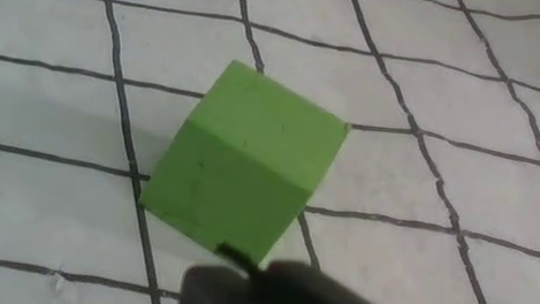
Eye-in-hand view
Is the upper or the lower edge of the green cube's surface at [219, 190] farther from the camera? lower
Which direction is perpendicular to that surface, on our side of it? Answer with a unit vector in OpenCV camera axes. (-0.30, 0.51, -0.80)
